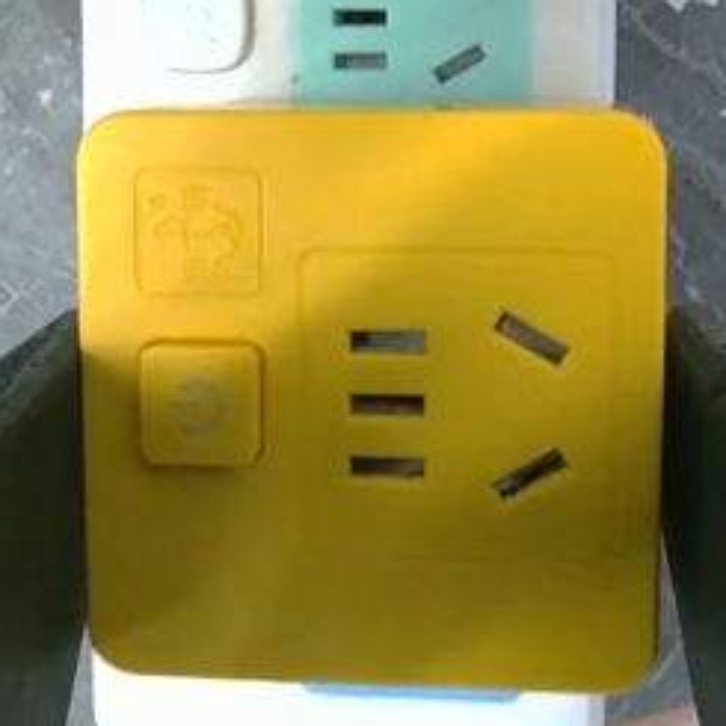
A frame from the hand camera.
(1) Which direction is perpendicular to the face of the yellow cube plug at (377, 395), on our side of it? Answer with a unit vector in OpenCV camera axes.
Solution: [-0.10, 0.20, -0.98]
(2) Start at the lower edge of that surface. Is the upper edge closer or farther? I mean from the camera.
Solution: closer
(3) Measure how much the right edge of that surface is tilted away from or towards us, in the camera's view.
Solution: 5 deg towards us
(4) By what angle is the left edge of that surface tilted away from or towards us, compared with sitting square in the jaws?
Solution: 4 deg away from us
